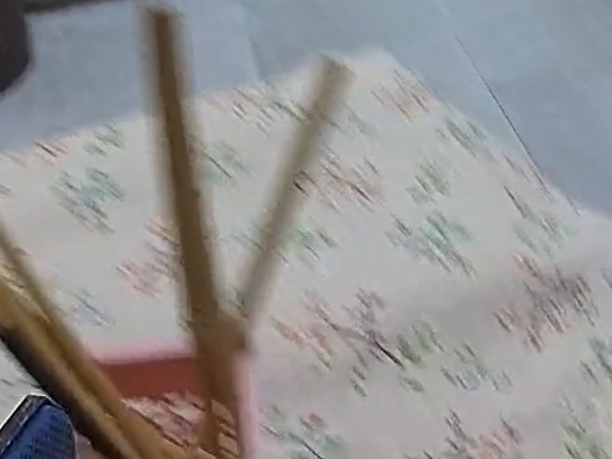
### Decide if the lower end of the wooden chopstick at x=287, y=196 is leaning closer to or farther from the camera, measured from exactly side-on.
farther

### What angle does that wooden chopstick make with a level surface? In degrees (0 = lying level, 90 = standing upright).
50 degrees

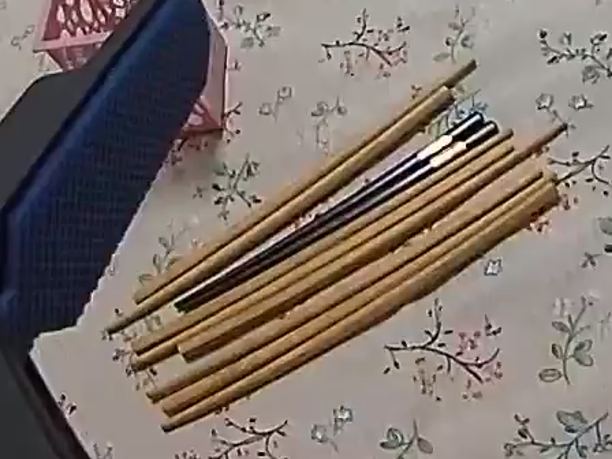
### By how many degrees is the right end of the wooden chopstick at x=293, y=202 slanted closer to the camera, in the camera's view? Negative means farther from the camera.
2

